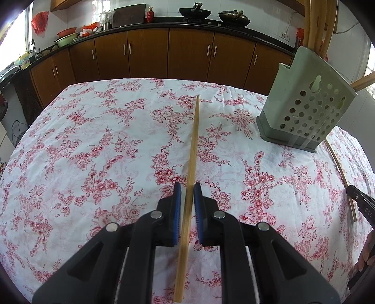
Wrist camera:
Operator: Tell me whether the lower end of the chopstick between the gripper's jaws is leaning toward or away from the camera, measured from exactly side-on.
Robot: toward
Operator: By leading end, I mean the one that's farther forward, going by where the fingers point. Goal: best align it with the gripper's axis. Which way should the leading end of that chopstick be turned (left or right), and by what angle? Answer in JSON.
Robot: {"turn": "left", "degrees": 7}
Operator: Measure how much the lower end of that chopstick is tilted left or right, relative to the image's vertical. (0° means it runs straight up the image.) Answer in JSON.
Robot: {"direction": "left", "degrees": 6}
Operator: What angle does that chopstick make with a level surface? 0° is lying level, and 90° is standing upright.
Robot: 0 degrees
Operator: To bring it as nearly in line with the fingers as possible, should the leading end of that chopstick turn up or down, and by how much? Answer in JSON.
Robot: {"turn": "down", "degrees": 36}
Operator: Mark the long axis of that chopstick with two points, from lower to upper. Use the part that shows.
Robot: (177, 302) and (198, 95)
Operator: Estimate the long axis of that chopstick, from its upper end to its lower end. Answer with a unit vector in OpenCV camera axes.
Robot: [-0.09, 0.77, -0.63]
